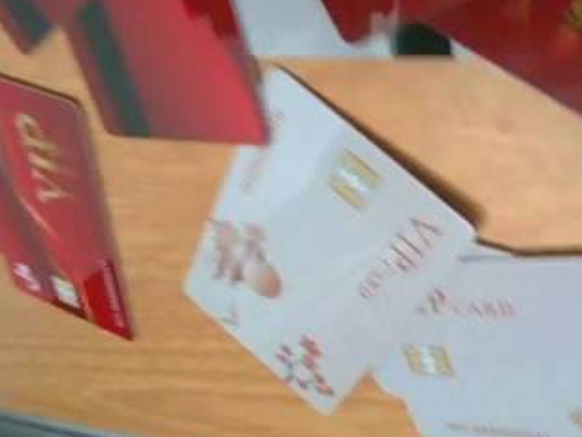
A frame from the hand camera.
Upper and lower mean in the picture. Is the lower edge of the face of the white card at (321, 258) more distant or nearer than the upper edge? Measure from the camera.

More distant

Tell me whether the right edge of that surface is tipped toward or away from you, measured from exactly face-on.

Toward

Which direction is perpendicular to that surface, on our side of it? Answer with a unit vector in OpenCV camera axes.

[-0.55, 0.51, -0.66]

